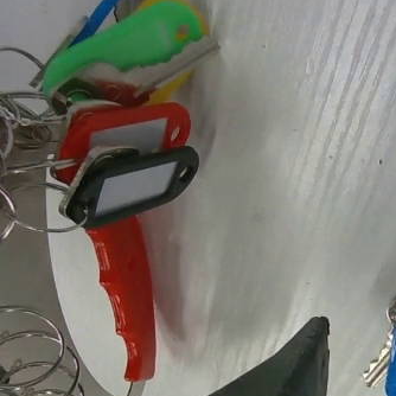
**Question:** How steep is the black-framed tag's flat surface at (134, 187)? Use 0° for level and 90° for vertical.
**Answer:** 84 deg

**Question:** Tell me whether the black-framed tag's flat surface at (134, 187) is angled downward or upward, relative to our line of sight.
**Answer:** down

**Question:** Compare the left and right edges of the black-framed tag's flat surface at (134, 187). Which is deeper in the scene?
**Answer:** right

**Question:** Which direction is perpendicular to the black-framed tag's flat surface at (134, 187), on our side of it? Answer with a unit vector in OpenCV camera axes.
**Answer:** x=0.70, y=0.54, z=-0.47

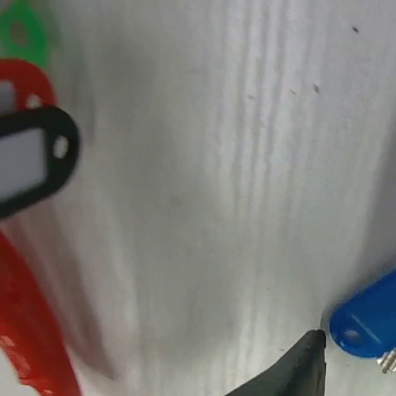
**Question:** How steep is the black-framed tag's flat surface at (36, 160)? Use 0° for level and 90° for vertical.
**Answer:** 83 deg

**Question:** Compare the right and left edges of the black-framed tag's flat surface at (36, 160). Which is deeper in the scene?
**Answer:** right

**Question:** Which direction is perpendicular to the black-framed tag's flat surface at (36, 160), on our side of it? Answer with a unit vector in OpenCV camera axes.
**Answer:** x=0.84, y=0.34, z=-0.42

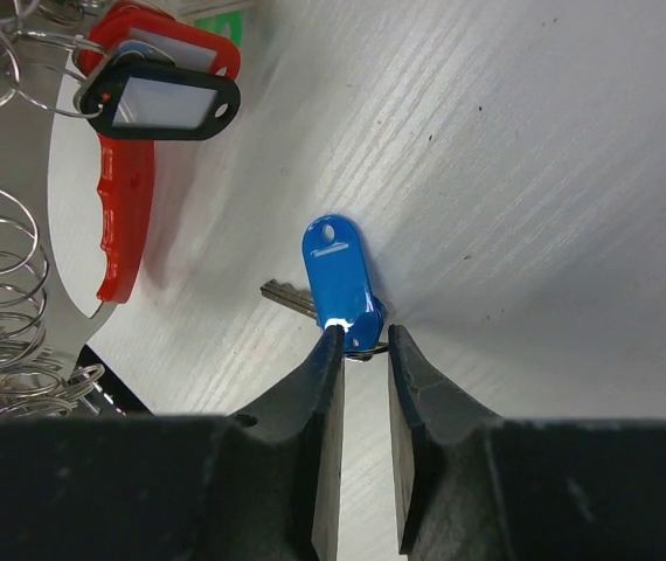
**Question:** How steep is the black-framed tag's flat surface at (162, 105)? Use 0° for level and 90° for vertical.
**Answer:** 84 deg

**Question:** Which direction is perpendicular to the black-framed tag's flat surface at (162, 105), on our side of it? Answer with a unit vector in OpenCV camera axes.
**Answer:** x=0.63, y=0.75, z=-0.22

